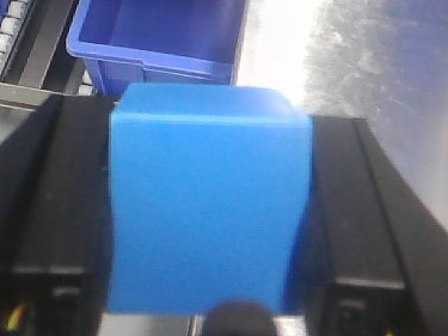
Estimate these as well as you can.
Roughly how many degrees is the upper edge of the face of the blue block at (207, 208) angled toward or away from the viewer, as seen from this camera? 34 degrees toward
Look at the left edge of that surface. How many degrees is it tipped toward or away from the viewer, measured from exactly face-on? 3 degrees toward
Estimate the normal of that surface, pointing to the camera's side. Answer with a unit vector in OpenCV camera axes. x=0.07, y=0.51, z=-0.86
